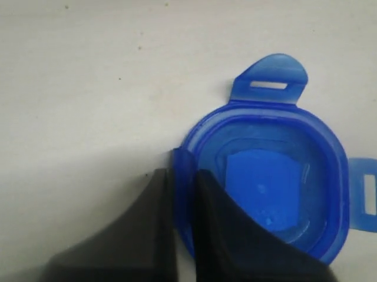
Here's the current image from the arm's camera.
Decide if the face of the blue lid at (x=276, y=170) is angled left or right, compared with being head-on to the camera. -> right
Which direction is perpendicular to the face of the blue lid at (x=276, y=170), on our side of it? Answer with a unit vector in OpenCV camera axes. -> (0.15, -0.05, -0.99)
